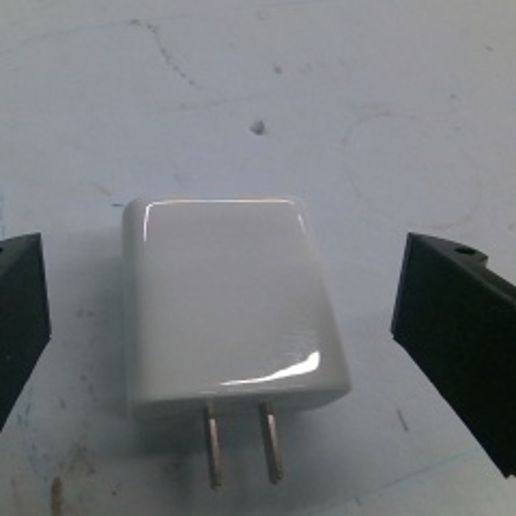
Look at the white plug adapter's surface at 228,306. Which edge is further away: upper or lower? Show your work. Normal (right, down, forward): x=0.26, y=-0.47, z=-0.85
Result: upper
